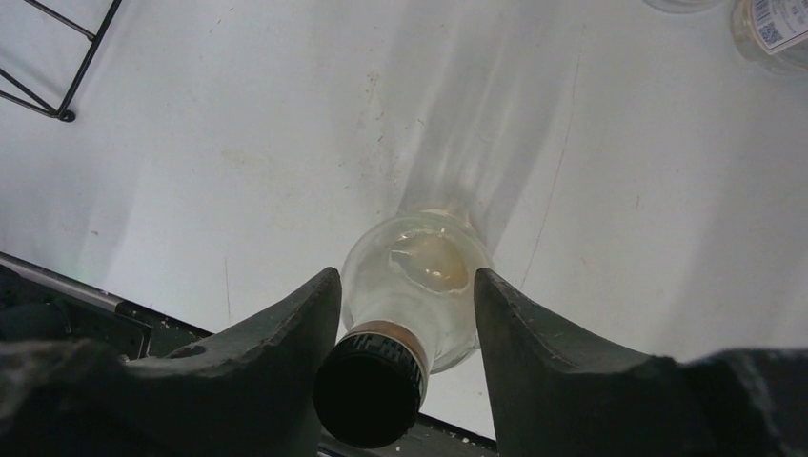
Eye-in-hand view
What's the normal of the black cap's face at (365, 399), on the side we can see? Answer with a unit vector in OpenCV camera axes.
[-0.11, -0.01, -0.99]
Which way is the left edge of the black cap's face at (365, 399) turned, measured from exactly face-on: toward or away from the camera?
away from the camera
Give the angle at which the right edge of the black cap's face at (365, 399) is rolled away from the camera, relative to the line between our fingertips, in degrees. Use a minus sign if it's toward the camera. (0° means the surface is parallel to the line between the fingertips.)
-5
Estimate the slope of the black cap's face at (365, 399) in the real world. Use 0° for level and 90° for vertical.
5°
